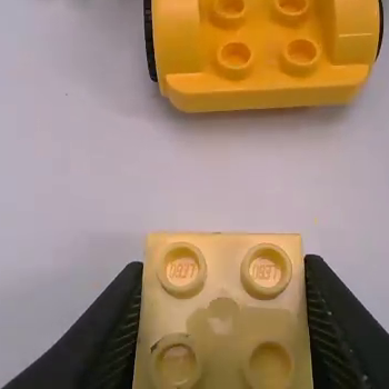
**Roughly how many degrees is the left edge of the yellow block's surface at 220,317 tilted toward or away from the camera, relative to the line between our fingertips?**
1 degree away

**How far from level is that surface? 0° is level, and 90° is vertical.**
3 degrees

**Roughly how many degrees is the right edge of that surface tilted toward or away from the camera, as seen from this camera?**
2 degrees toward

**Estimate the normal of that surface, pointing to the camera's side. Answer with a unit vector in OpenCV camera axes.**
[-0.08, -0.28, -0.96]

